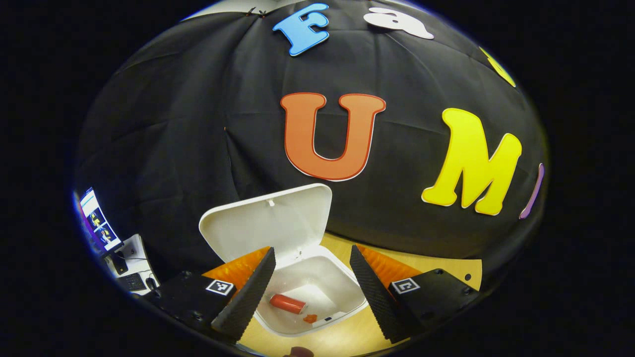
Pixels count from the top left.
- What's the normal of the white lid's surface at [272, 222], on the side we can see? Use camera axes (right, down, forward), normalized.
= (0.57, 0.46, -0.68)
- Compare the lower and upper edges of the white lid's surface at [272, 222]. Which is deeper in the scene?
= lower
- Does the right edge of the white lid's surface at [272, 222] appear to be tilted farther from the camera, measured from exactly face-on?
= yes
